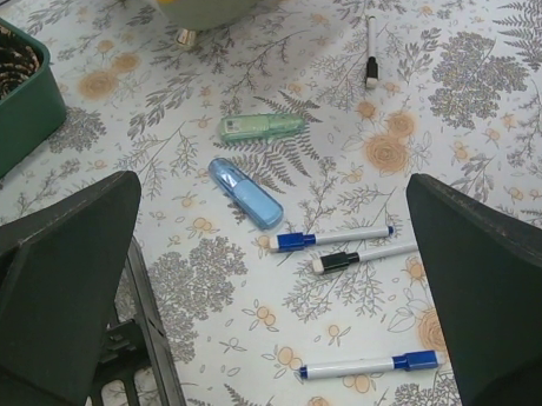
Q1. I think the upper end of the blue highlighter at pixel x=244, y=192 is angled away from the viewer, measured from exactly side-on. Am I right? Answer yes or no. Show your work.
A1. Ends: upper x=212, y=160; lower x=276, y=225
Axis, lower to upper (right, down, forward): [-0.67, -0.66, 0.34]
Result: Yes.

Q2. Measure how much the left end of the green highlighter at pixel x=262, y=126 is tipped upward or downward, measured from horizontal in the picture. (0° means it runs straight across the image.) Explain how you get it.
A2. Ends: left x=219, y=129; right x=304, y=123
Result: Downward by 4°.

